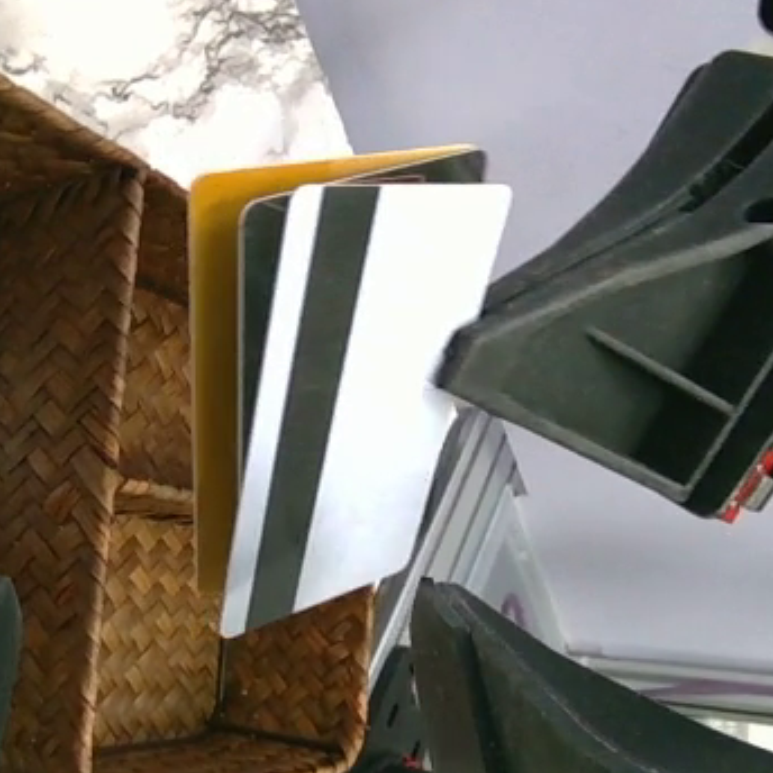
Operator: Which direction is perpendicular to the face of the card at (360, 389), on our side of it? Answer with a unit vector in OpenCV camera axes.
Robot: (0.70, 0.38, -0.60)
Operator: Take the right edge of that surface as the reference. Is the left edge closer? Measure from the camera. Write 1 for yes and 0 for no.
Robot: 1
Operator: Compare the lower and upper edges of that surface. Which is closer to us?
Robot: upper
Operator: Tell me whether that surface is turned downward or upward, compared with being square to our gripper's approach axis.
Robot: up
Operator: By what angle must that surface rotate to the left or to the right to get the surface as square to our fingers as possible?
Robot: turn it left by 38°
